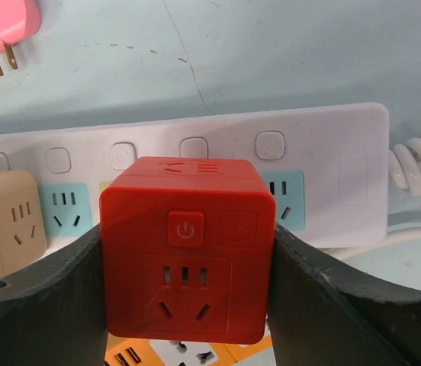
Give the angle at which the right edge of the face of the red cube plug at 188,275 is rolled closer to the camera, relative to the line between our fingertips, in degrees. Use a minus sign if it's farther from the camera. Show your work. Normal (right, down, forward): (0.02, 0.17, -0.99)
Line between the fingertips: (1.00, 0.00, 0.06)
Result: 3
